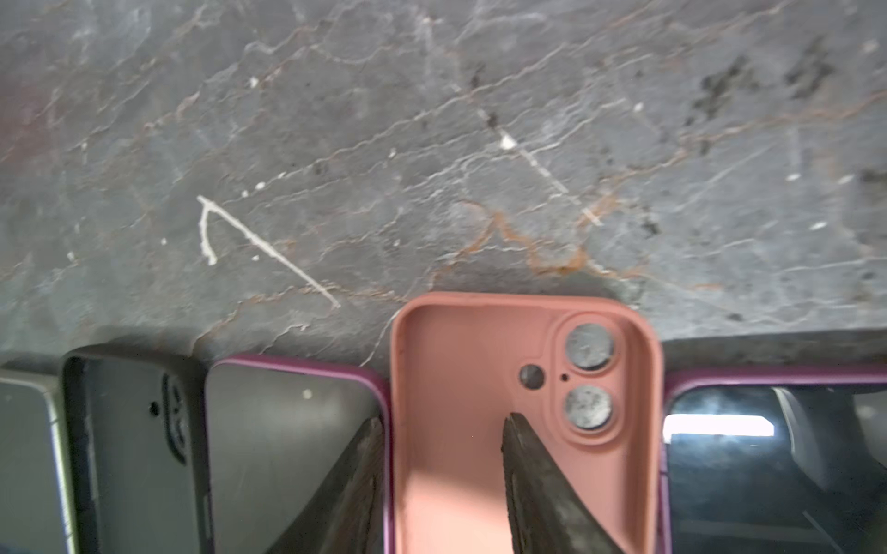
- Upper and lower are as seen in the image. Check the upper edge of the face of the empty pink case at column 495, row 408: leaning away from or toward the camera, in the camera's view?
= toward the camera
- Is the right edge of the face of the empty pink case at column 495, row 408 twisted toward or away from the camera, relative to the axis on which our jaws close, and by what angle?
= toward the camera by 13°
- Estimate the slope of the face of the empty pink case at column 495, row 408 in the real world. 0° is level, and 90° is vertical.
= 1°
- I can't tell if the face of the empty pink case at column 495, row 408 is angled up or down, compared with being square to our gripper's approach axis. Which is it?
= up
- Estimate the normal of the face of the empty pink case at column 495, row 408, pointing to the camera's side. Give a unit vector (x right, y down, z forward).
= x=-0.22, y=0.11, z=-0.97
